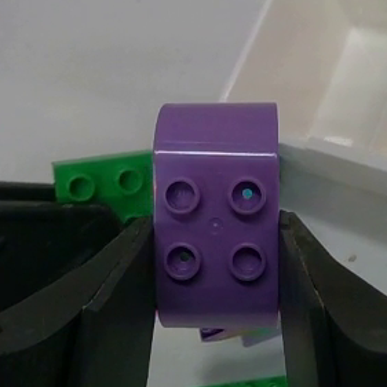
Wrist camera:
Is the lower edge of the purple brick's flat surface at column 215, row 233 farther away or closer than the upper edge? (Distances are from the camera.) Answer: farther away
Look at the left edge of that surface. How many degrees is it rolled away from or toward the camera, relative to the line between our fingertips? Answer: away by 2 degrees
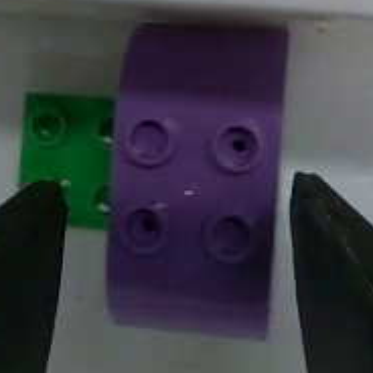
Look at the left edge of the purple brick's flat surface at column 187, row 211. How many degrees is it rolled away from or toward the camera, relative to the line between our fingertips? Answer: away by 6 degrees
